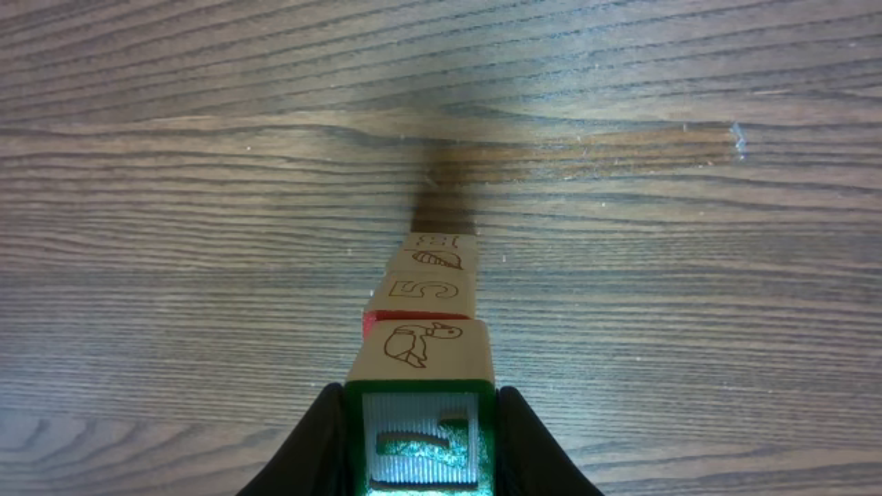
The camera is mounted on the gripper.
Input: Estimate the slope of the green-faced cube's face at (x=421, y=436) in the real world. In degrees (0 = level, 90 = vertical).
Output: 24 degrees
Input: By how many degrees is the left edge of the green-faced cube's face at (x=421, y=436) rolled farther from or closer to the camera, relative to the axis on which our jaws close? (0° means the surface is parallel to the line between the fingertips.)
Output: 1 degree closer to the camera
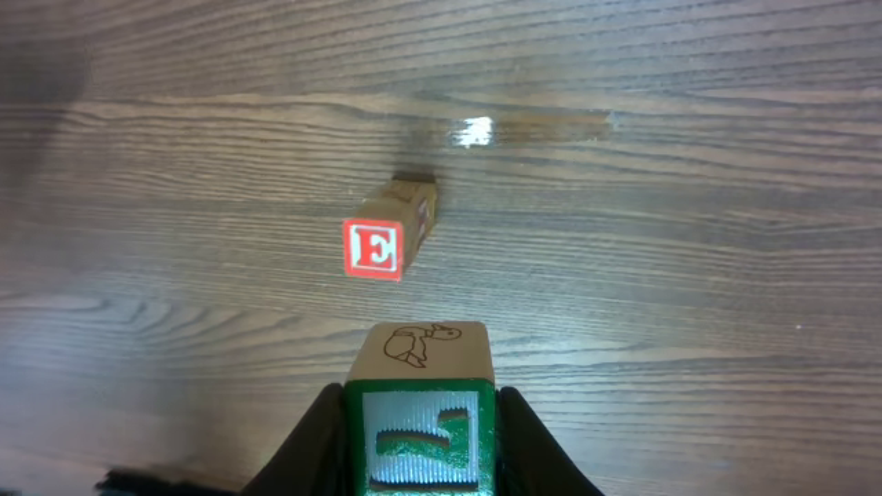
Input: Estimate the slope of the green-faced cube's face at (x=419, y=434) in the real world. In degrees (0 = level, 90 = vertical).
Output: 22 degrees
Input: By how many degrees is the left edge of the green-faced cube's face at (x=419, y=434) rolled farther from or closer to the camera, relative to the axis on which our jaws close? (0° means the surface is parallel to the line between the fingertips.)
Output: 1 degree closer to the camera
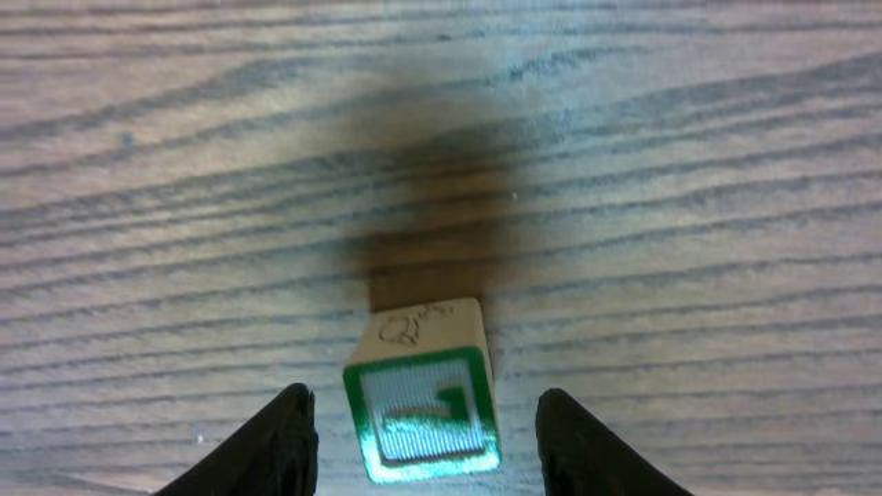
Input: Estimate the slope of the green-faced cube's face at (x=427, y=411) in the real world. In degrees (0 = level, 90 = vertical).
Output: 13 degrees
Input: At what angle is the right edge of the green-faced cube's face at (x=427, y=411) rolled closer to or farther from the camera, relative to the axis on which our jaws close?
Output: 6 degrees closer to the camera
